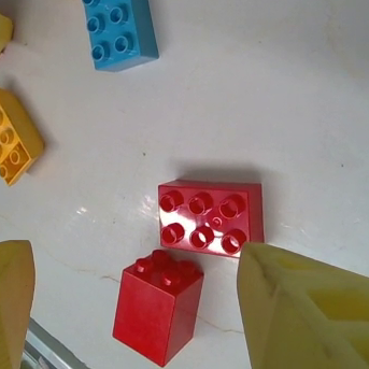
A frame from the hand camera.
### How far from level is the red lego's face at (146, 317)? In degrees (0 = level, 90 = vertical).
1°

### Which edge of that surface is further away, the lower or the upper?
lower

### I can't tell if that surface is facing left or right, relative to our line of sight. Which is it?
left

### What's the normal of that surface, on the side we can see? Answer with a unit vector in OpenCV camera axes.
(-0.45, 0.16, -0.88)

